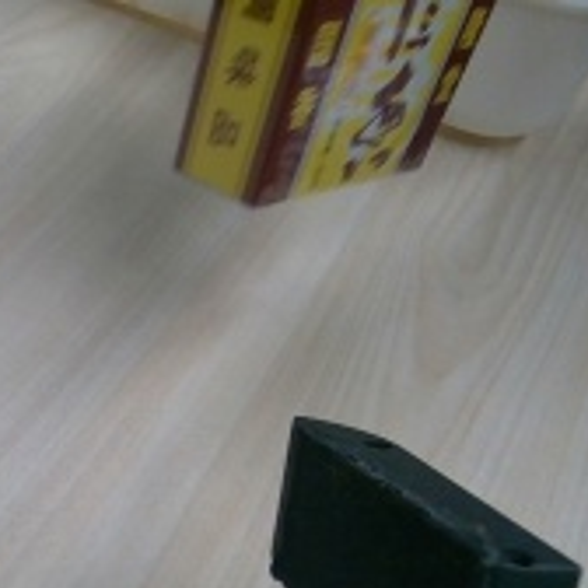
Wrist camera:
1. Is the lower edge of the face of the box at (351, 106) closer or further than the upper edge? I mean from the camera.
Further
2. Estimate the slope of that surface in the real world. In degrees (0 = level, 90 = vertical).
74°
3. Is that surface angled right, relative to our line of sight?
Yep
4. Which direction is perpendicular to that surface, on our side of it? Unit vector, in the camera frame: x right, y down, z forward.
x=0.76, y=0.41, z=-0.50
